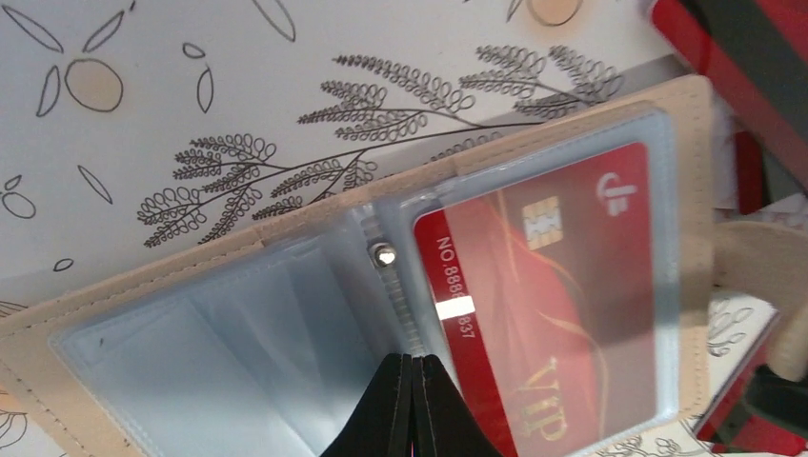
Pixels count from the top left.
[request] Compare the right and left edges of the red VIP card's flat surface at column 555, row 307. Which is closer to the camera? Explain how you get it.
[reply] Normal (right, down, forward): (0.21, 0.34, -0.92)
Result: left
